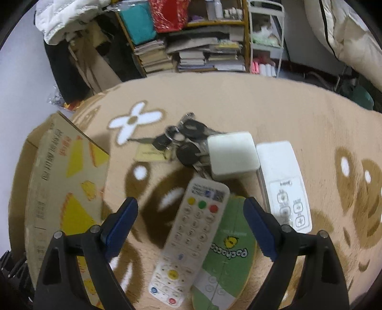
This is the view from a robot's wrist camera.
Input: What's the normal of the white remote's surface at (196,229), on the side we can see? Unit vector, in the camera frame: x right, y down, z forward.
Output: x=-0.34, y=-0.44, z=-0.83
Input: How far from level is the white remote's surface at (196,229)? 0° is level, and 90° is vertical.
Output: 10°
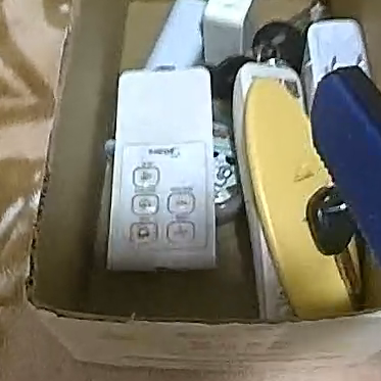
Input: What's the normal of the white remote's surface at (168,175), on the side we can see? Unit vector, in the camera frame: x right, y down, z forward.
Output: x=-0.03, y=-0.37, z=-0.93
